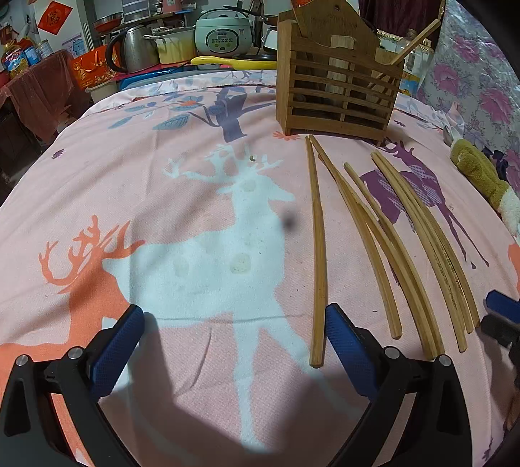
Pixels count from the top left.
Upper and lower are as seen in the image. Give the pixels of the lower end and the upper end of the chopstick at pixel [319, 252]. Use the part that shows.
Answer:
[315, 367] and [307, 137]
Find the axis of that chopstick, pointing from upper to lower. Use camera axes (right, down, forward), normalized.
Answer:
x=-0.12, y=0.78, z=-0.61
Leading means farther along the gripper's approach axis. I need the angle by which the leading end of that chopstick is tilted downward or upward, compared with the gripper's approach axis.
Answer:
41 deg upward
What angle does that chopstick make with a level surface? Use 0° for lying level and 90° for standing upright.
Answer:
0 deg
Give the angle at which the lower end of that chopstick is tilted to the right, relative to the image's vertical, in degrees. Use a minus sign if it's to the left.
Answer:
2
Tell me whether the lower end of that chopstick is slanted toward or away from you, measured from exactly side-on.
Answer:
Toward me
